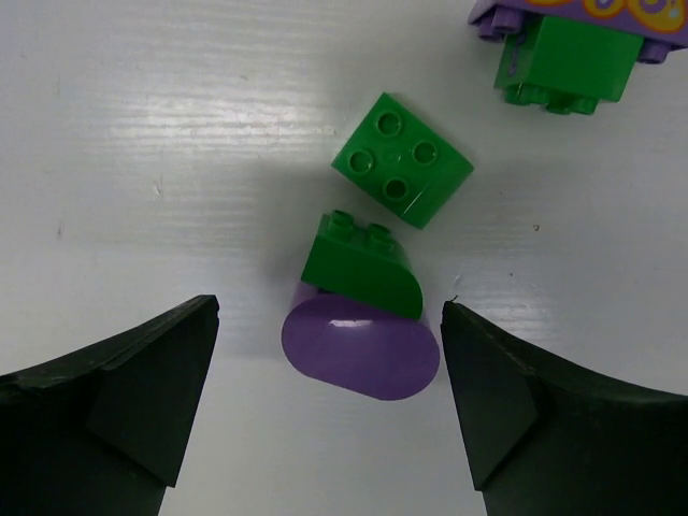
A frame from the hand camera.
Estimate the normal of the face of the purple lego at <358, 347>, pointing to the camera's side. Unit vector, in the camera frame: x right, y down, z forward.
[-0.03, 0.33, -0.94]
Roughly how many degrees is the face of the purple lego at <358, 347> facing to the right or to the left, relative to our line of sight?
0 deg
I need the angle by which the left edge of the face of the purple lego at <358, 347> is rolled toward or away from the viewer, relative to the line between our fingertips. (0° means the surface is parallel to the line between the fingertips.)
1 deg away from the viewer
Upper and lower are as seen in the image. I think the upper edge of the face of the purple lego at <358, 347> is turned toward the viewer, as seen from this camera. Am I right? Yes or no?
yes
